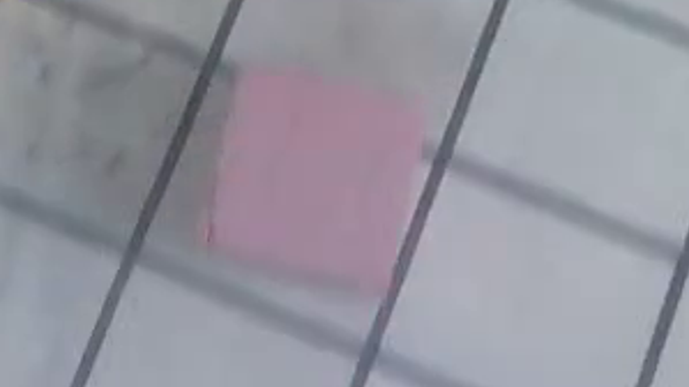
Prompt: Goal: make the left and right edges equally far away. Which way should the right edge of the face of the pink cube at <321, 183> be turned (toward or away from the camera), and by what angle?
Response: turn it away from the camera by 1 deg

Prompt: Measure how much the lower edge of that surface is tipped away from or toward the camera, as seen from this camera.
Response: toward by 5 deg

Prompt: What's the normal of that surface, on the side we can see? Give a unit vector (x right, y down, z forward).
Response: x=-0.01, y=-0.08, z=-1.00

